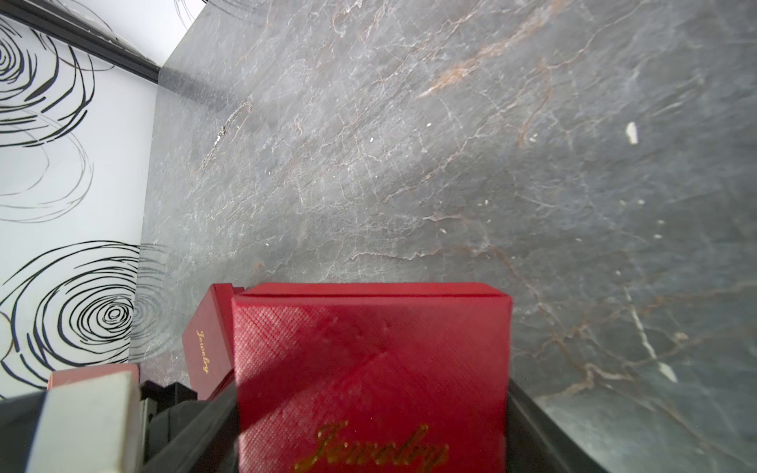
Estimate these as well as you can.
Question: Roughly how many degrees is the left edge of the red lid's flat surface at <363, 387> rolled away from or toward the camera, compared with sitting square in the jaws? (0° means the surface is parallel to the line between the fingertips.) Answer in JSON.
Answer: {"direction": "away", "degrees": 1}

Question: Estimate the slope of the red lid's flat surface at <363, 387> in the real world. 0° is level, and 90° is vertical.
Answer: 37 deg

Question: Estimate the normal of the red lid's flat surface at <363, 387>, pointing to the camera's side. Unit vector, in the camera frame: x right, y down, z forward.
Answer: [0.01, -0.03, -1.00]

